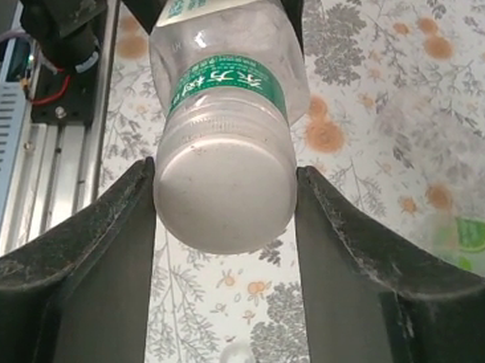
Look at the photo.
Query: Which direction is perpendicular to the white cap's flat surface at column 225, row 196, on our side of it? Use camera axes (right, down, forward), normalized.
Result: (0.06, 0.53, -0.84)
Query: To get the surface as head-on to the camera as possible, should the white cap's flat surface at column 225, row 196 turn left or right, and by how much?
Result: turn it 2° left
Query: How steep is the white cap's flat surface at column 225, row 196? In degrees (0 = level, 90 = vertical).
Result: 58°
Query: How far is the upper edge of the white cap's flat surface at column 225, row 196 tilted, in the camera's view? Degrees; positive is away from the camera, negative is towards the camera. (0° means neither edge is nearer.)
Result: -34
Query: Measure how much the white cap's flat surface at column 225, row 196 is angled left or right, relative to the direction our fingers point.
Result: 3° right
